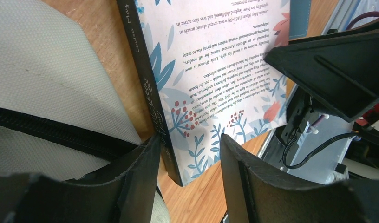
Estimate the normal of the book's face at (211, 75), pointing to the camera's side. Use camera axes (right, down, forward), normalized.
[0.57, 0.26, -0.78]
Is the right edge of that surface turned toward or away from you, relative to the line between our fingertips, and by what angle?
Away from me by 35°
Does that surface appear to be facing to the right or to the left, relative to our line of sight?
To the right
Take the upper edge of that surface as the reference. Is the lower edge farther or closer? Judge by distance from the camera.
Farther
